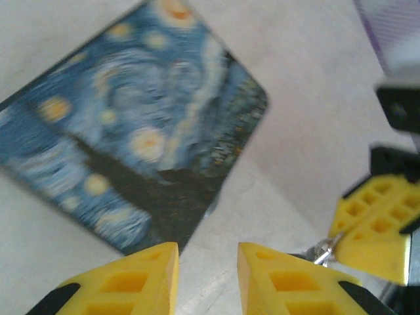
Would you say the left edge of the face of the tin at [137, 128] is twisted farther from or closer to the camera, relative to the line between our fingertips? Closer.
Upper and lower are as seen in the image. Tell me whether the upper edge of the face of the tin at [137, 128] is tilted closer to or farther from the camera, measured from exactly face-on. Farther.
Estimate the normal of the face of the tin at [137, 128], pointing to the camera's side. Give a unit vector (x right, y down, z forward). x=0.52, y=-0.21, z=-0.83
